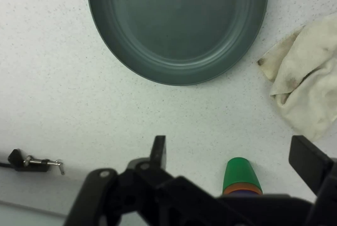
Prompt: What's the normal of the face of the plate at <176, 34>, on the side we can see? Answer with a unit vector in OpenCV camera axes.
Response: x=-0.15, y=0.50, z=-0.86

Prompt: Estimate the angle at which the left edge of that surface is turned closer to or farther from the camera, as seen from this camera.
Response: Farther by 7°.

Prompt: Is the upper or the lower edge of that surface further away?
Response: Lower.

